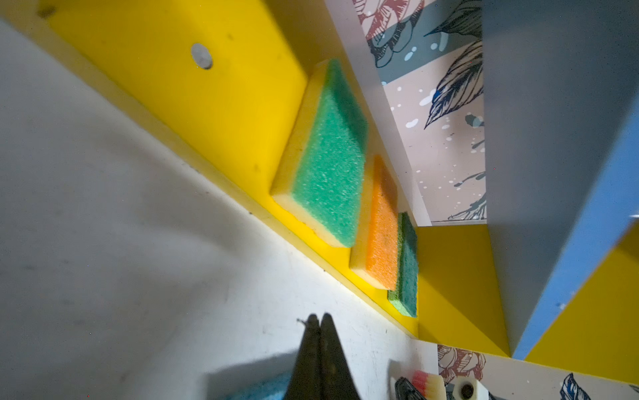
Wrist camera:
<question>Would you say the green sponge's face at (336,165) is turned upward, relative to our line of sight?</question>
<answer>Yes</answer>
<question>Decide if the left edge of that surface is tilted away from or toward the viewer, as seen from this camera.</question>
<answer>Toward</answer>
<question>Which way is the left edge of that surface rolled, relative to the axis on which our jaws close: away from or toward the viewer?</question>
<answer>Toward</answer>
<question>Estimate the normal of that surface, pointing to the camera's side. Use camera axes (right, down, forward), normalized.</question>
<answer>[0.82, -0.10, -0.56]</answer>
